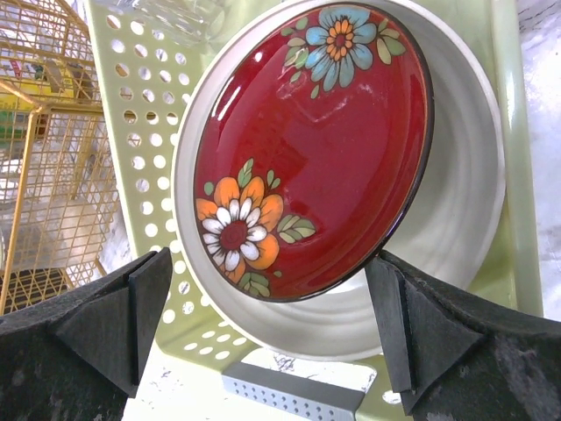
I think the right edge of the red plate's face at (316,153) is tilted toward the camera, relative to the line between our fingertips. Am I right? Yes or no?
yes

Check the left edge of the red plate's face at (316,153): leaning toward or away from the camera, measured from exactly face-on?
away

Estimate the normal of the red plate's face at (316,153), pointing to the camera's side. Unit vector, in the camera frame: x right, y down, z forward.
[-0.67, -0.05, -0.74]

